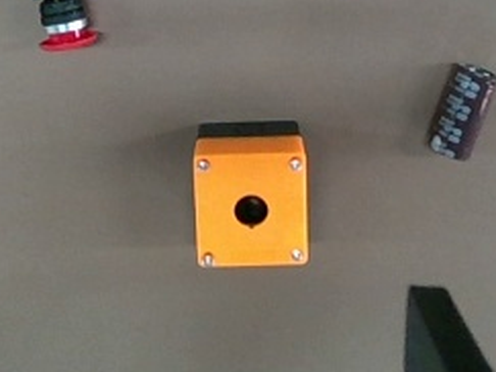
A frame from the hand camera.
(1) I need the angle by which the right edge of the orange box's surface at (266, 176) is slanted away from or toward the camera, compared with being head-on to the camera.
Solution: Away from the camera by 2°.
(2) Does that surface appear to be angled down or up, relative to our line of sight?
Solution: Down.
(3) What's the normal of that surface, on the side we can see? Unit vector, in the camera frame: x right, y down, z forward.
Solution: x=0.01, y=0.39, z=-0.92
